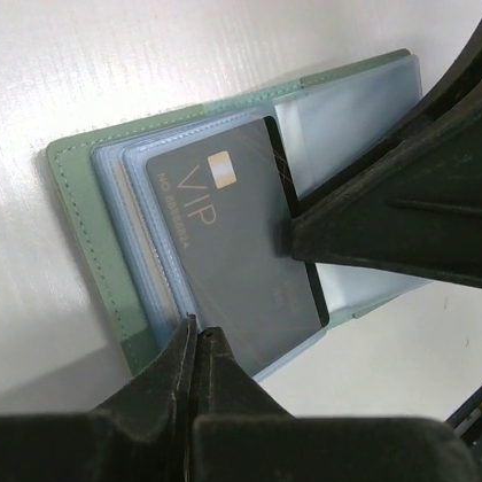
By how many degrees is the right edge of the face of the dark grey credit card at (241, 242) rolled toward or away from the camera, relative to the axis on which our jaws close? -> Away from the camera by 32°
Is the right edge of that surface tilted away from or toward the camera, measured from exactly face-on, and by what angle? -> Away from the camera by 34°
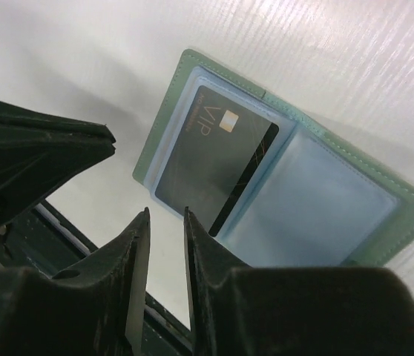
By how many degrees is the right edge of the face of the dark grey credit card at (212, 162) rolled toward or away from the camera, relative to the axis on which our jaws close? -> Toward the camera by 31°
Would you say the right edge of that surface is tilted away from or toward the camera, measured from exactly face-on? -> Toward the camera
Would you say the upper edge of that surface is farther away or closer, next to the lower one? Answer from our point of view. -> Closer
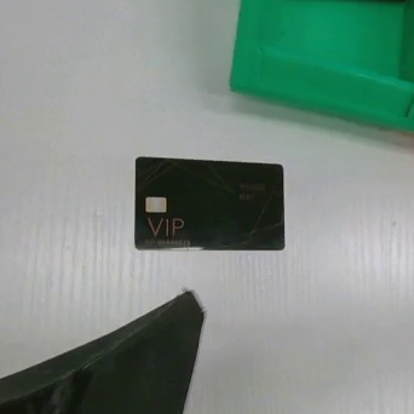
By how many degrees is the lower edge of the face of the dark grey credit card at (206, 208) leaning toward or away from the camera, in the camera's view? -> Toward the camera by 12°
